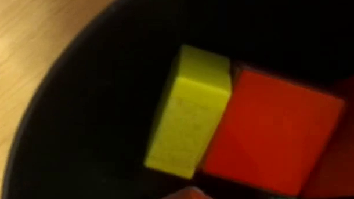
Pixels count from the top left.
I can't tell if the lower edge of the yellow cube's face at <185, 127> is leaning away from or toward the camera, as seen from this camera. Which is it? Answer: away
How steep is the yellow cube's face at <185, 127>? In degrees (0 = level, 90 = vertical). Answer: 11°
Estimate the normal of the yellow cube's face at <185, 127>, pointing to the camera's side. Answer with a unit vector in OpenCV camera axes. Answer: (0.07, 0.38, -0.92)
